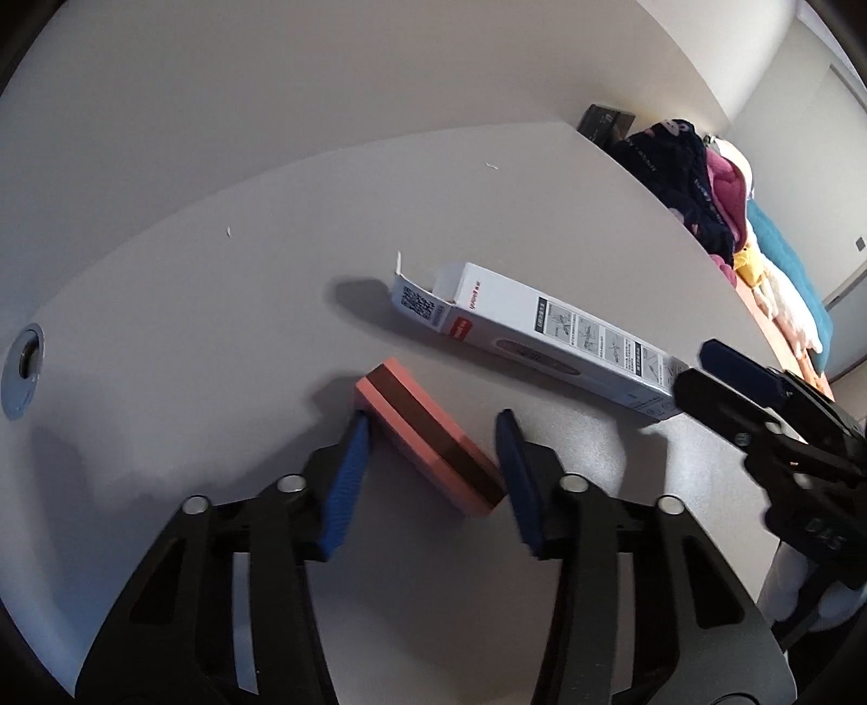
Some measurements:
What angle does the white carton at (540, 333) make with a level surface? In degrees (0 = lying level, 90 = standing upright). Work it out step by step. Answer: Ends: right (684, 398); left (389, 275)
Axis, left to right (right, down, forward): [0.94, 0.35, 0.03]
Up: [0.22, -0.43, -0.88]
Result: 1 degree
